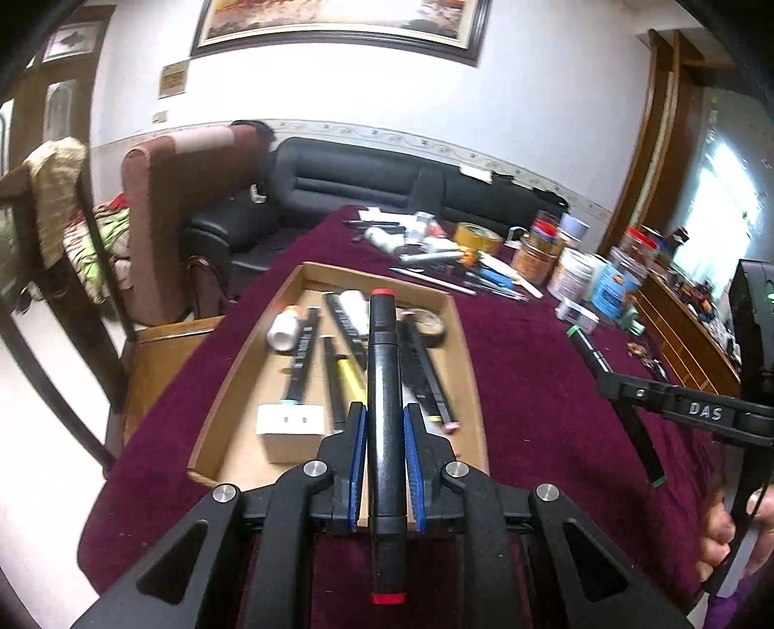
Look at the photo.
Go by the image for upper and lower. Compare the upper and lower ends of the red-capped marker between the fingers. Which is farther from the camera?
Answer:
The upper end
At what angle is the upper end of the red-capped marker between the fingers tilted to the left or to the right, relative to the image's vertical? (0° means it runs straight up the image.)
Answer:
To the left by 2°
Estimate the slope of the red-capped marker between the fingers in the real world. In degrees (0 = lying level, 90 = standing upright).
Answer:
15°
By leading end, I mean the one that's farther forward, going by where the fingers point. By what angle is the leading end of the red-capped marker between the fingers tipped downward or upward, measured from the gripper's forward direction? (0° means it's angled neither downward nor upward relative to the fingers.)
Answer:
Upward by 40°
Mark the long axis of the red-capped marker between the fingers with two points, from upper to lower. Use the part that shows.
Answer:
(379, 290) and (391, 604)
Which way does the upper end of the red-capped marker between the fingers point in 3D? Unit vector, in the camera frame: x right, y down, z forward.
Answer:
(-0.04, -0.78, 0.63)
